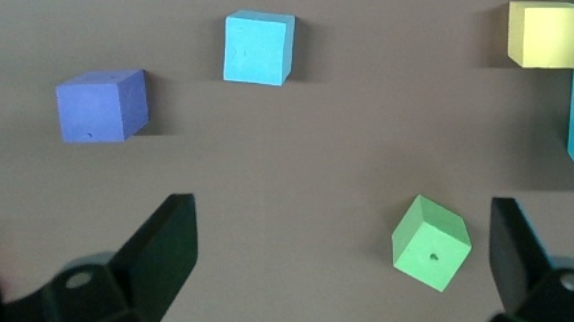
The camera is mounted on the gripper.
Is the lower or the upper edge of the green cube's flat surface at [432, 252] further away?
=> The lower edge.
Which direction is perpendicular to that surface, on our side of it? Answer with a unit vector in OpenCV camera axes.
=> [-0.16, 0.42, -0.89]
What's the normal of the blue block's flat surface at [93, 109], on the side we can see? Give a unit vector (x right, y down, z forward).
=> [-0.15, 0.39, -0.91]
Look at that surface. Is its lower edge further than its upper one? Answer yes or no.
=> Yes.
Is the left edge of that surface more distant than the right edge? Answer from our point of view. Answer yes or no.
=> Yes.
